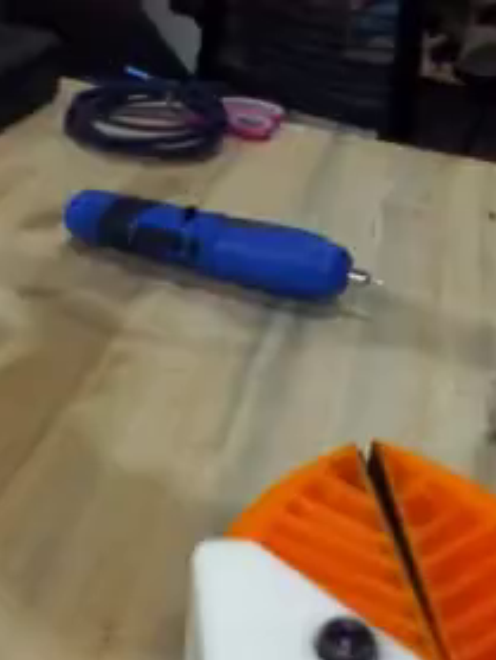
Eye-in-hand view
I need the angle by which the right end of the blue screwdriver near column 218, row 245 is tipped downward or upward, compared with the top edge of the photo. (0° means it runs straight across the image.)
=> Down by 15°.
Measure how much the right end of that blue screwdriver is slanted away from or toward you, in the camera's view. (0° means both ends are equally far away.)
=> Toward by 14°.
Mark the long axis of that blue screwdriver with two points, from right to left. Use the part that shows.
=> column 370, row 284 and column 66, row 206
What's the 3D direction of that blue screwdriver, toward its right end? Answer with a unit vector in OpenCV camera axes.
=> [0.95, 0.27, -0.18]
